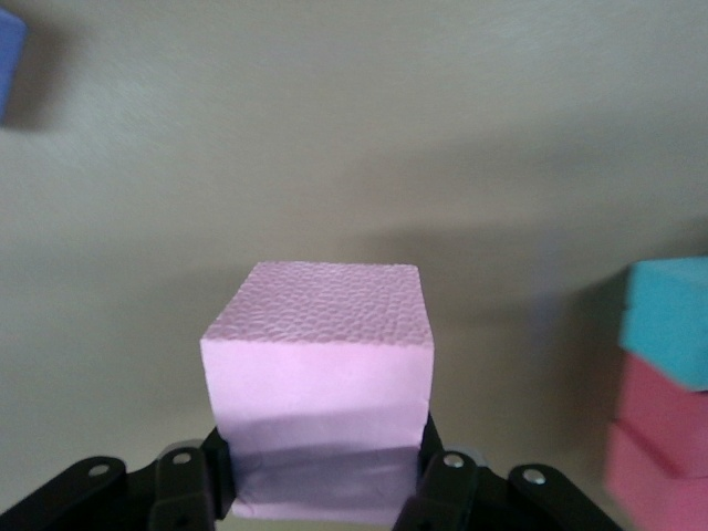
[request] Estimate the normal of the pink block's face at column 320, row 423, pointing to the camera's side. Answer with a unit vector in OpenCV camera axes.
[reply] x=-0.04, y=0.36, z=-0.93
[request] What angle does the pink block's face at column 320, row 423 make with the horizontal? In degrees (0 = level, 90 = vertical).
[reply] 6°
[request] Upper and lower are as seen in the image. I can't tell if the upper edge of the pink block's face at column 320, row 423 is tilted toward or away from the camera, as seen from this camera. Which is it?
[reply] toward
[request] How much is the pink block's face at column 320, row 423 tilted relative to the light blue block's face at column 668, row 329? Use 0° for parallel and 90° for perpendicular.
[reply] 83°
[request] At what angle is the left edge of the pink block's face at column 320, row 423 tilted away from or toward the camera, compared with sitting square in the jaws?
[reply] 2° away
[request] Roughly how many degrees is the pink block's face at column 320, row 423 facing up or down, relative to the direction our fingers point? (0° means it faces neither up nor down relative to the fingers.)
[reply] 16° down
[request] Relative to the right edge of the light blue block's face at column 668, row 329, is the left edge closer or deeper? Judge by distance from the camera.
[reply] deeper
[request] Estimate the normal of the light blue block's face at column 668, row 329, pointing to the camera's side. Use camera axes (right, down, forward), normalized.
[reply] x=-1.00, y=0.06, z=-0.07
